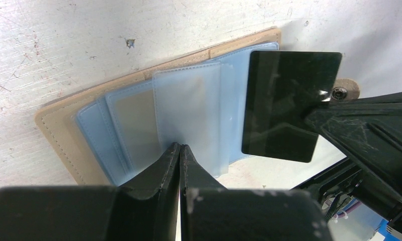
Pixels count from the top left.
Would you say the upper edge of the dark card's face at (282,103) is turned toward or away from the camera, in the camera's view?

Toward the camera.

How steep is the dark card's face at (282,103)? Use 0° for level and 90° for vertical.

45 degrees.

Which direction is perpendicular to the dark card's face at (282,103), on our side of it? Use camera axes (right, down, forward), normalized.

x=-0.27, y=0.41, z=-0.87

